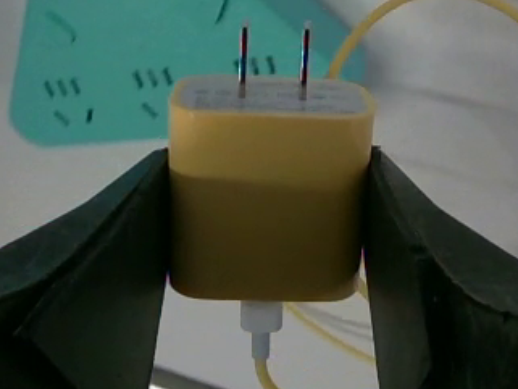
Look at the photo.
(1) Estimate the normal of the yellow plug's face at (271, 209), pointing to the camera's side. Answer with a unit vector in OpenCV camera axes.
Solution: x=-0.04, y=0.37, z=-0.93
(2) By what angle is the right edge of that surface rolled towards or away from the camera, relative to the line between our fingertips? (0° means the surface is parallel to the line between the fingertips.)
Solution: Away by 1 degree.
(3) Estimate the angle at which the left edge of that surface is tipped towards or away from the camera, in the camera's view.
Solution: Away by 1 degree.
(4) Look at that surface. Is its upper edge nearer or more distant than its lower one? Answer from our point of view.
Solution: Nearer.
